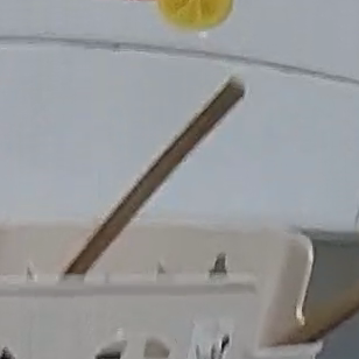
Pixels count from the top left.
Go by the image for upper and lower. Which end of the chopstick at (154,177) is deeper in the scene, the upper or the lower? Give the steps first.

Ends: upper (243,82); lower (69,277)
Axis, lower to upper (right, down, forward): [0.65, -0.74, -0.18]
Result: lower

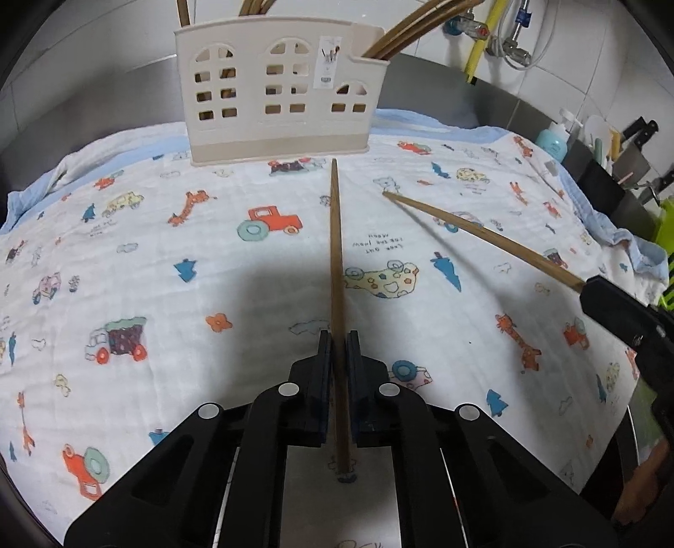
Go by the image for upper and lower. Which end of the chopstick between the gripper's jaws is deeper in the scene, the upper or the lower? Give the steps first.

Ends: upper (333,159); lower (343,473)
Axis, lower to upper (right, down, forward): [-0.03, -0.82, 0.57]
Result: upper

